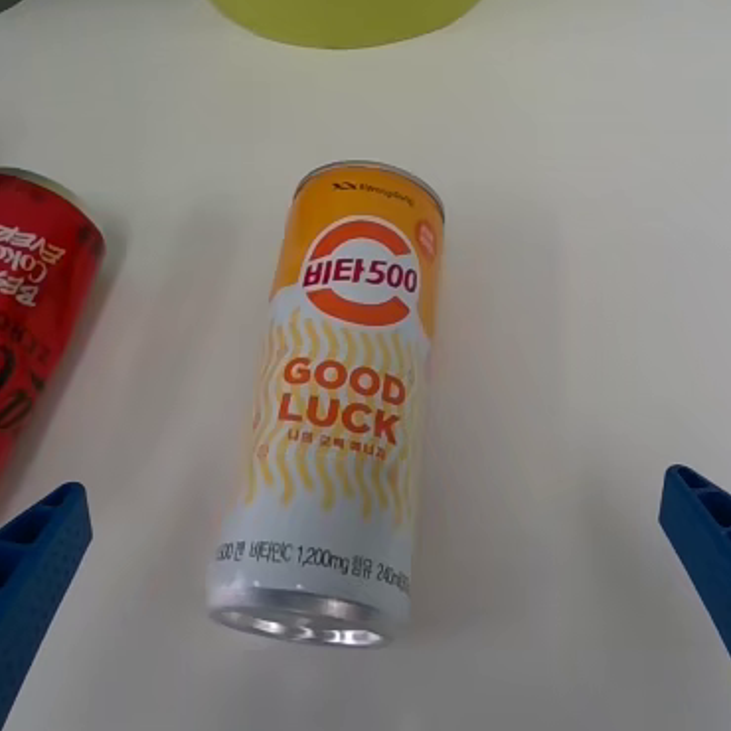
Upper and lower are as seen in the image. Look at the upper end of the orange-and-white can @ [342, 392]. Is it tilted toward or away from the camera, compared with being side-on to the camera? Away
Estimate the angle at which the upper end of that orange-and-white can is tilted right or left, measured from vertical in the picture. Right by 8°
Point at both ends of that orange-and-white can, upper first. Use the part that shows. [376, 163] and [305, 641]
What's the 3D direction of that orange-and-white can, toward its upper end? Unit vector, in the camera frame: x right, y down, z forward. [0.12, -0.89, 0.43]
